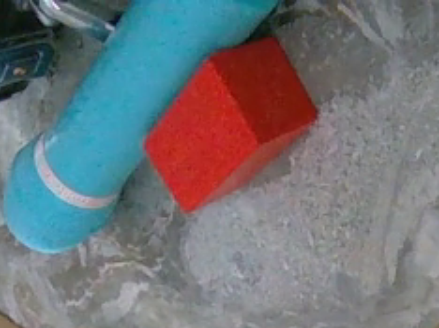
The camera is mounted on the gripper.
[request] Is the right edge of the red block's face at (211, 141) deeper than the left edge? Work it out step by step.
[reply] Normal (right, down, forward): x=-0.73, y=0.35, z=-0.59
Result: No.
